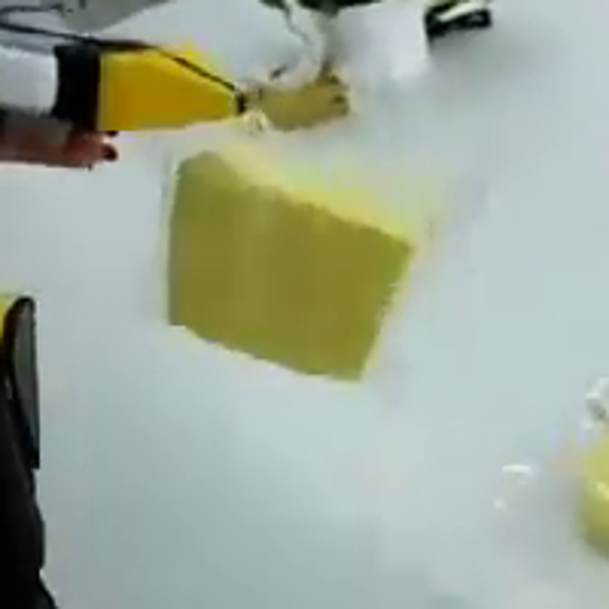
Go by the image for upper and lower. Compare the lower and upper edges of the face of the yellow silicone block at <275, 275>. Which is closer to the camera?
upper
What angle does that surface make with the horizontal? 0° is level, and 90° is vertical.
73°
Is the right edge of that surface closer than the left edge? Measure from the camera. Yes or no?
yes
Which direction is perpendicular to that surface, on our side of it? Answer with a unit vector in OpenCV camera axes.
[-0.28, 0.43, -0.86]
